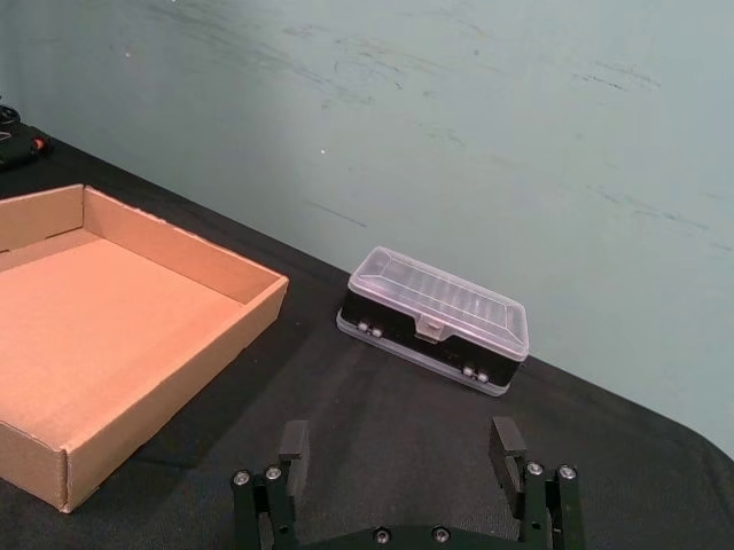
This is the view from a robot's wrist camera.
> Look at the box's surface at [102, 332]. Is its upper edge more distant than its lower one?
Yes
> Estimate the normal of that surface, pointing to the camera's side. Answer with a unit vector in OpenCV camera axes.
(0.31, -0.84, -0.44)
